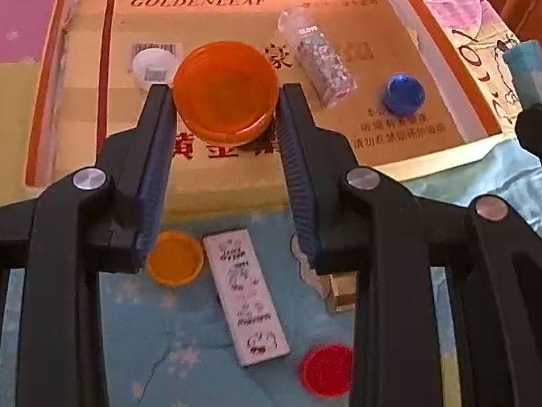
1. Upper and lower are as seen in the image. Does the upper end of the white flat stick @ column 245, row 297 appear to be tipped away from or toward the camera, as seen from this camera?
Away
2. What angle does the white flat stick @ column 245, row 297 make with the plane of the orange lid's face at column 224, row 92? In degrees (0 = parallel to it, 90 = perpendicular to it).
22 deg
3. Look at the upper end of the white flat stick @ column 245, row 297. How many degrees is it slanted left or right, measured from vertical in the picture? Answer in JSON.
{"direction": "left", "degrees": 19}
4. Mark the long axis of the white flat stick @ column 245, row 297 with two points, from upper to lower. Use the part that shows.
column 224, row 231 and column 268, row 361
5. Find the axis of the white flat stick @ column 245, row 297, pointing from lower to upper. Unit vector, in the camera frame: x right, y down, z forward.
[-0.33, -0.88, 0.34]
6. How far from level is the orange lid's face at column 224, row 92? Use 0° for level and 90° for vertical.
23 deg
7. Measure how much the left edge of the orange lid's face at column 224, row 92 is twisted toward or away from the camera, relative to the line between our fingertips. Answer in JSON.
{"direction": "toward", "degrees": 4}
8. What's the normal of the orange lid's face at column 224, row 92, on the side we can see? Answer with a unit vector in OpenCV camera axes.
[0.17, -0.01, -0.99]
